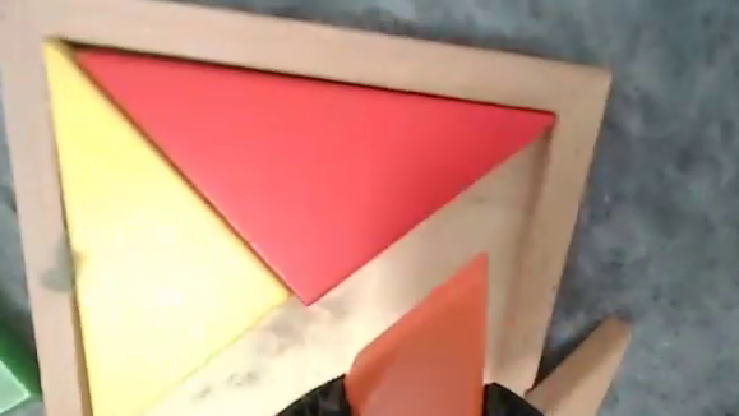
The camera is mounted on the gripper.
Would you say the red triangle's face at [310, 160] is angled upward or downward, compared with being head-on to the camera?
Down.
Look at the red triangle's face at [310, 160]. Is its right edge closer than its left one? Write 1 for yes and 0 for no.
1
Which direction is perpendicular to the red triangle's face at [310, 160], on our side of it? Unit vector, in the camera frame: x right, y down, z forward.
[-0.09, 0.22, -0.97]
